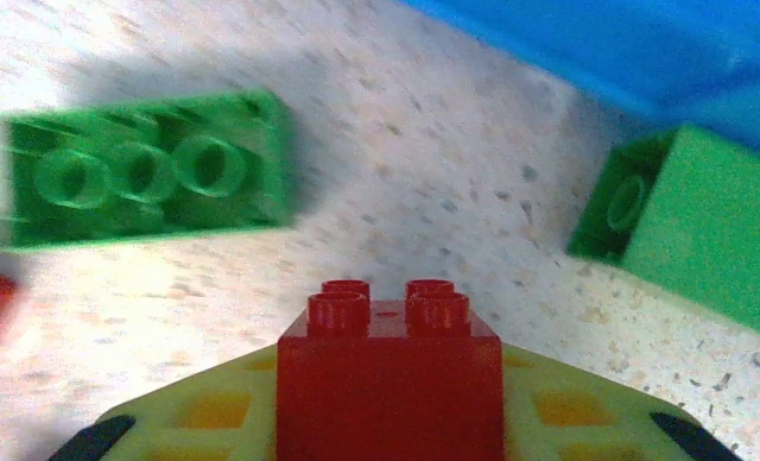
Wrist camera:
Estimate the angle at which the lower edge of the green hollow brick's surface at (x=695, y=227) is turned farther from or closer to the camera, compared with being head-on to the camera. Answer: 0°
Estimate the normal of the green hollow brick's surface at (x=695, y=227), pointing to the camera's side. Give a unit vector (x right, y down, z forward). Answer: [-0.06, 0.01, -1.00]
